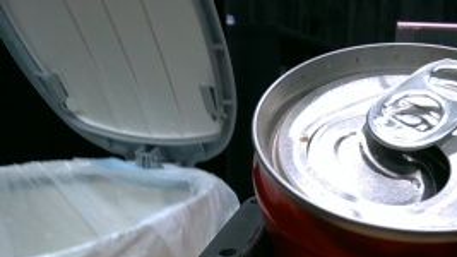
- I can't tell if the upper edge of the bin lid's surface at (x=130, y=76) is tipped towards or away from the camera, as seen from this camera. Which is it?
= Towards.
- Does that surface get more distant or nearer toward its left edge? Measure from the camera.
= More distant.
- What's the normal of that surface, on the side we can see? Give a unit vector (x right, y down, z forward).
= [-0.47, 0.44, -0.77]
